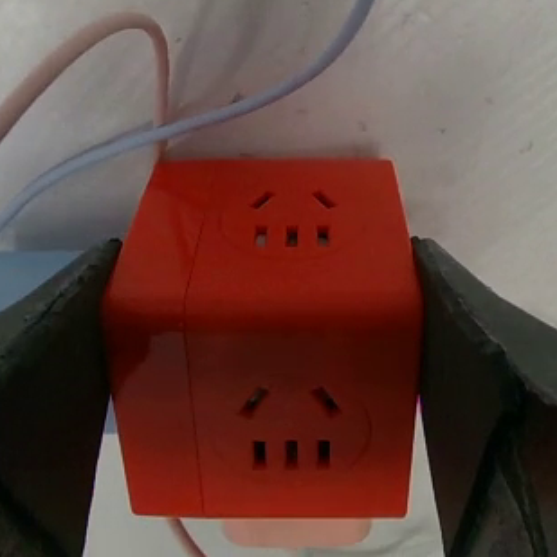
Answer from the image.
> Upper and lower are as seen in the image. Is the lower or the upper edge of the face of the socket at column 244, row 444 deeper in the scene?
the lower edge
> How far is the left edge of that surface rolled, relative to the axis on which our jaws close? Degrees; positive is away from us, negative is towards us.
1
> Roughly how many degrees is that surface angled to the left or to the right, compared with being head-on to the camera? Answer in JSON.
{"direction": "left", "degrees": 6}
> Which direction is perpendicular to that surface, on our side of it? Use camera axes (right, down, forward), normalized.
[-0.04, 0.56, -0.83]
